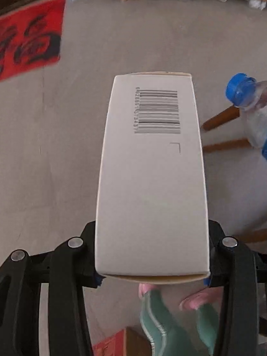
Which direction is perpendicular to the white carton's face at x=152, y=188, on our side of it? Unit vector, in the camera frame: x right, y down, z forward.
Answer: (-0.10, -0.31, -0.94)
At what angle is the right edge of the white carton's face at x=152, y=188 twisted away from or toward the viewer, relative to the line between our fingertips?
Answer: 1 degree toward.
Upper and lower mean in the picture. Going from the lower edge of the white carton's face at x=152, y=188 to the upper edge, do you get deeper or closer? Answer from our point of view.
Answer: Deeper.
